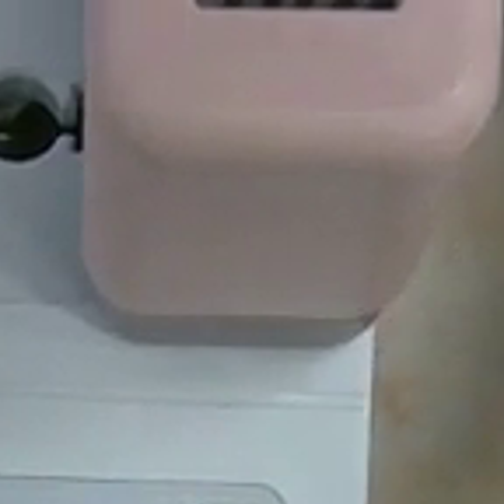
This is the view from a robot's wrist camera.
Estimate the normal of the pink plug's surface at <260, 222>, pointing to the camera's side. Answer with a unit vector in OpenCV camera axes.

x=0.00, y=0.91, z=-0.40

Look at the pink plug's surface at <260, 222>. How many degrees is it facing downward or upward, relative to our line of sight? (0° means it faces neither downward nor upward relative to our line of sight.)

Downward by 65 degrees.

